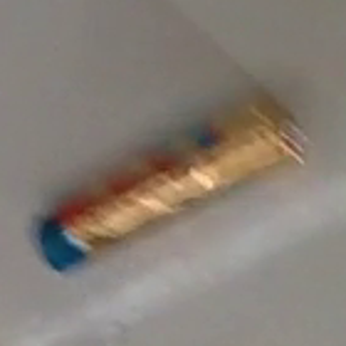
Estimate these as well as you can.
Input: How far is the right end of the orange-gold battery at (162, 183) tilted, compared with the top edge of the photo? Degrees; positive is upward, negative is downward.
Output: 27
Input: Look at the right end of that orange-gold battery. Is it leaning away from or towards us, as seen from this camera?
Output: Towards
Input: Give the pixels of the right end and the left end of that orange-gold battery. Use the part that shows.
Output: (291, 116) and (39, 246)
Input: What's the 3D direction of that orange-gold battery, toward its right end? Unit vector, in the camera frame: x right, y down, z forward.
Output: x=0.87, y=-0.45, z=-0.22
